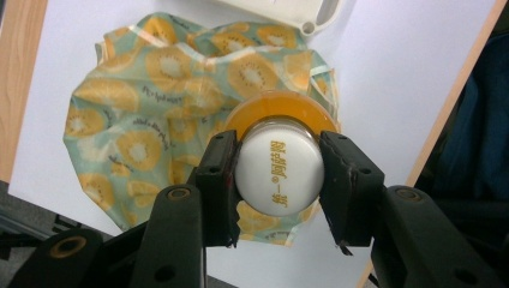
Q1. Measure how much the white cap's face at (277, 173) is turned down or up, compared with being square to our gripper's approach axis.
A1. Up by 6 deg

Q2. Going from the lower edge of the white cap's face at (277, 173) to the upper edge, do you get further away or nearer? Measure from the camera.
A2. Nearer

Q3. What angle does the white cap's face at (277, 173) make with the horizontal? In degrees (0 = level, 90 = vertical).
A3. 4 deg

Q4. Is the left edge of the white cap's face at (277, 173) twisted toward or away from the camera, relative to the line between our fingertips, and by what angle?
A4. Away by 4 deg

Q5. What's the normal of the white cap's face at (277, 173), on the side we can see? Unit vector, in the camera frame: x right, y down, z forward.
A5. (-0.07, 0.20, -0.98)

